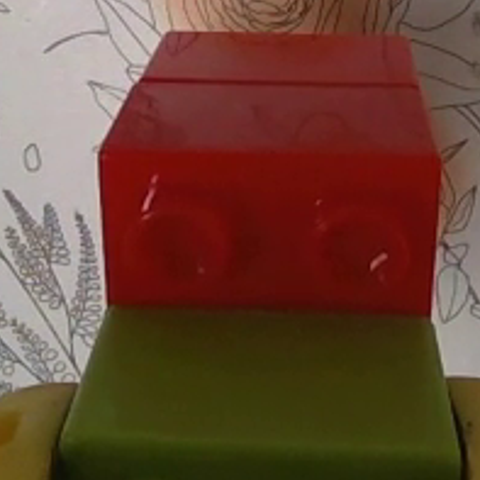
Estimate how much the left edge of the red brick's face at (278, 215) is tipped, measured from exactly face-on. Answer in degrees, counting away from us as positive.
0

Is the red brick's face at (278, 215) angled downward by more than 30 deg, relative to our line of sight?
no

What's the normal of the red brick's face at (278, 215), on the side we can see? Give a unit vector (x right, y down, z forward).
[-0.04, 0.32, -0.95]

